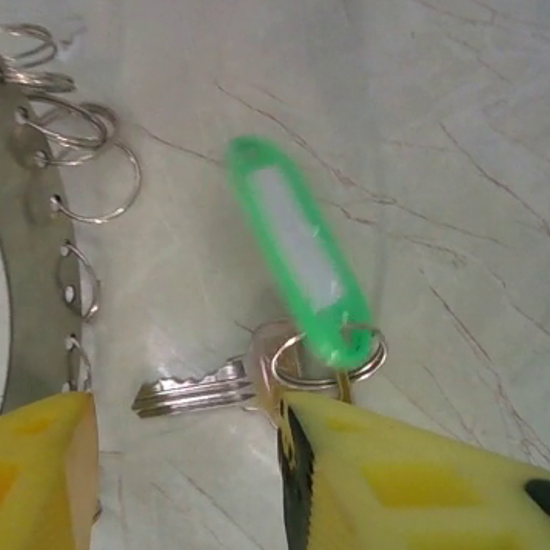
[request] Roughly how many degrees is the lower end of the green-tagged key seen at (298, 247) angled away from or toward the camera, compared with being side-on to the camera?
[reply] 5° toward
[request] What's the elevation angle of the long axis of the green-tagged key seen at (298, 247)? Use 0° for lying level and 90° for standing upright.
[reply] 1°
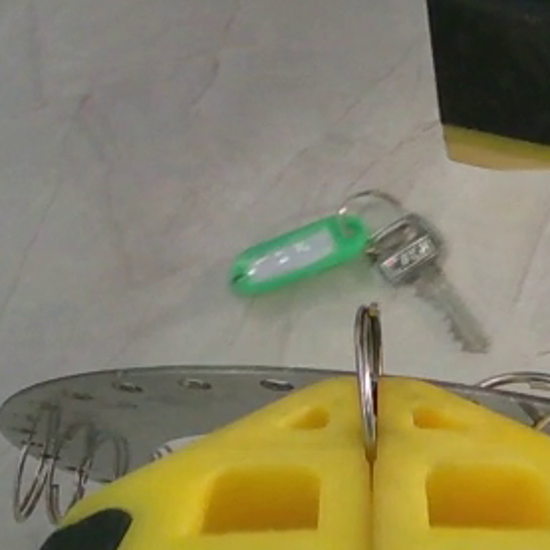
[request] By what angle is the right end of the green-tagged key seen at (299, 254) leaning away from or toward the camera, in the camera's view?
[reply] 0°
